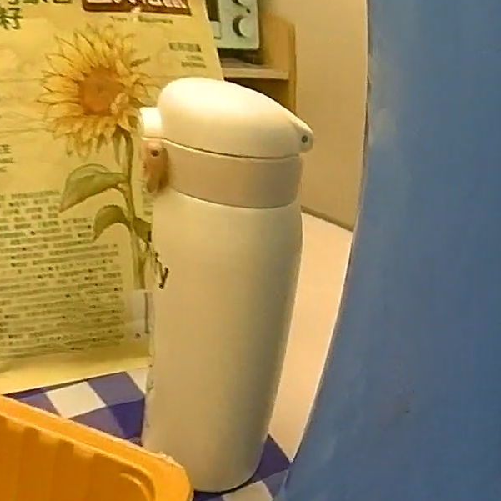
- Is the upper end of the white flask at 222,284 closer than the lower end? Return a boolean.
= True
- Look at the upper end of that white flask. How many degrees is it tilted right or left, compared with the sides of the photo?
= 4° right
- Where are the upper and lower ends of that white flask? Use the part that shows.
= 221,79 and 196,489
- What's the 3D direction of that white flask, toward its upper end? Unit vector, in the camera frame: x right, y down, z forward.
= (0.11, -0.92, -0.37)
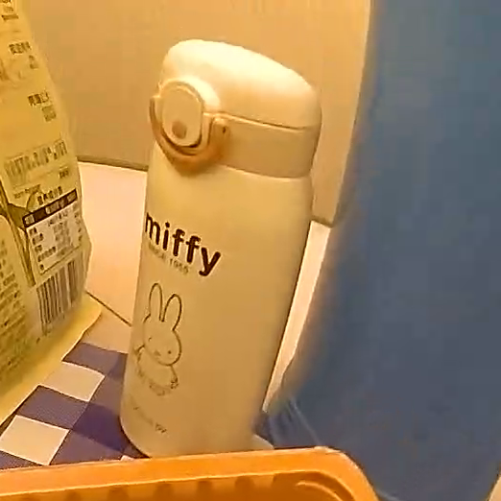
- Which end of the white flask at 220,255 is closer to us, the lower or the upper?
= Upper
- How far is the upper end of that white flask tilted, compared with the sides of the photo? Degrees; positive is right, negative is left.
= 9
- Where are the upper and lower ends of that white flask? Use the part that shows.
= 240,47 and 177,463
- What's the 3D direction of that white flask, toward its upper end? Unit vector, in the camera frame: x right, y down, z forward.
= (0.22, -0.89, -0.39)
